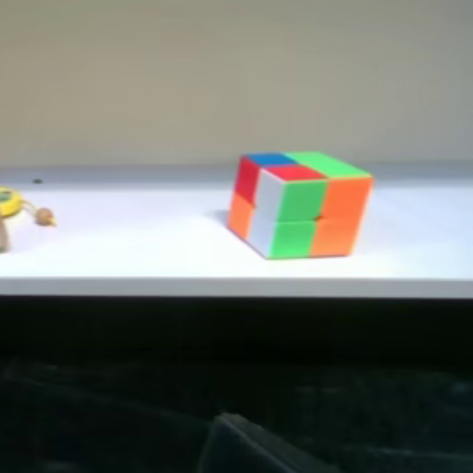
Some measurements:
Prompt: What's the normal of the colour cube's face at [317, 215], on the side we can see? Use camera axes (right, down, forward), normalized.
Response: x=0.41, y=0.46, z=-0.78

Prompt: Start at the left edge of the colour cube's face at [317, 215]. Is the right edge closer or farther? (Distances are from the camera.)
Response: farther

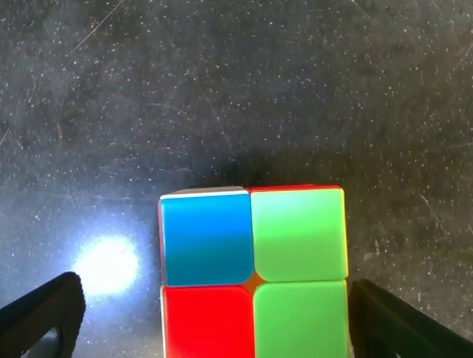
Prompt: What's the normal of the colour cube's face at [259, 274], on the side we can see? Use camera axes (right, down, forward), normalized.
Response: x=0.02, y=-0.02, z=-1.00

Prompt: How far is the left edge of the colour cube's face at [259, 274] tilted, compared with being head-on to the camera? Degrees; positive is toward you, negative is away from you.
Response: 5

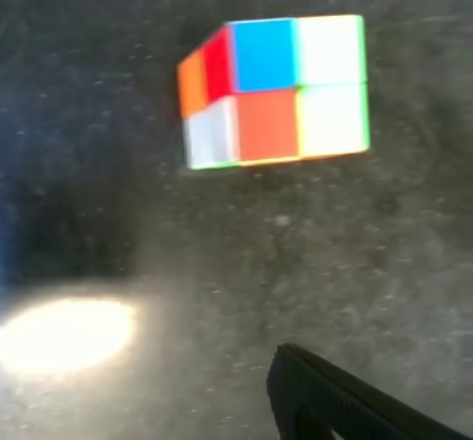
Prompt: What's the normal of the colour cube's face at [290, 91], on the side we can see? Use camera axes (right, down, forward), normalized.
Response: x=0.44, y=0.07, z=-0.90

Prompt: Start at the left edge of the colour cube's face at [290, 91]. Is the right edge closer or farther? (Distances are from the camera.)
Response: farther

